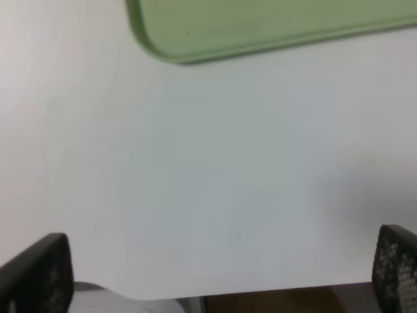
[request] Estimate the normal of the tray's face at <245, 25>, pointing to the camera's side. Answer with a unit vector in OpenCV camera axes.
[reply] (-0.04, 0.24, -0.97)
